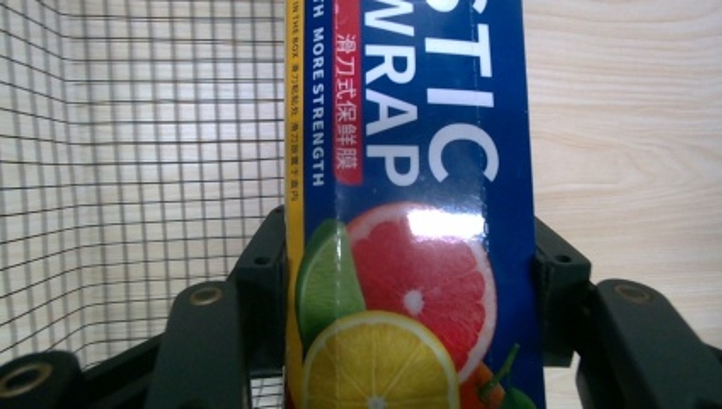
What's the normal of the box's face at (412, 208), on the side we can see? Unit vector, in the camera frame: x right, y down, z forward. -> x=0.11, y=-0.12, z=-0.99
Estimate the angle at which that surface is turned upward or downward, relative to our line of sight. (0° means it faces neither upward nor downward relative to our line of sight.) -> Up by 6 deg.
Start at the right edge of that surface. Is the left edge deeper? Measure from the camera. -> No.
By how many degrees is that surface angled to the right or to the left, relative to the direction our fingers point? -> Right by 7 deg.
